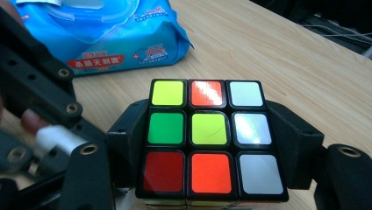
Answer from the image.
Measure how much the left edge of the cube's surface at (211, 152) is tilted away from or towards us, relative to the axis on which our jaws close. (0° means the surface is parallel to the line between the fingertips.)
0 degrees
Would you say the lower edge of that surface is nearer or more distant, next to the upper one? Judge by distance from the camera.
nearer
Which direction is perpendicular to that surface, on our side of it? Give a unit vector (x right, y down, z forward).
(0.02, -0.54, -0.84)
